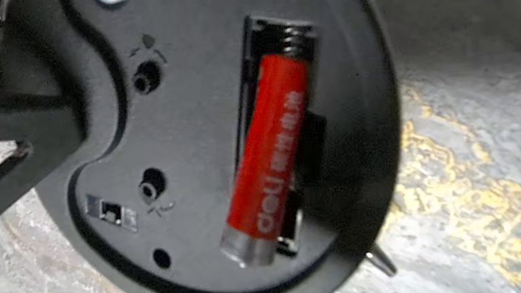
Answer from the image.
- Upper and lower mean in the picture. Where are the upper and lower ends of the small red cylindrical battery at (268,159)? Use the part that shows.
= (289,56) and (246,267)
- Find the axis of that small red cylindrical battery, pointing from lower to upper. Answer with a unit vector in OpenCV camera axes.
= x=0.22, y=-0.97, z=-0.01
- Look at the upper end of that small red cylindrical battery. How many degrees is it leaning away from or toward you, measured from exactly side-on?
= 2 degrees toward me
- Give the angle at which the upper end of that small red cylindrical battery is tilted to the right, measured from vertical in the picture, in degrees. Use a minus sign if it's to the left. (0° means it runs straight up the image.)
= 12
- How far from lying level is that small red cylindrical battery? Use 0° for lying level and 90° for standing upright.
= 24 degrees
